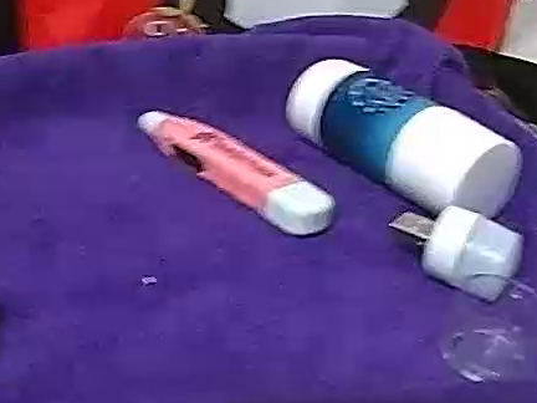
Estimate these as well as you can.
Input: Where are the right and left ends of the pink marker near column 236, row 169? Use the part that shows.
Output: column 327, row 228 and column 141, row 115
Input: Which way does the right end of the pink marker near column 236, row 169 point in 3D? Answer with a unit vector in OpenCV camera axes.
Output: x=0.64, y=0.45, z=-0.63
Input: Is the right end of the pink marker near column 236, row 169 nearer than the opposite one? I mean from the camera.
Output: Yep.
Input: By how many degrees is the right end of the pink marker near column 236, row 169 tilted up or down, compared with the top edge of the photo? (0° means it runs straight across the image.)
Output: Down by 31°.
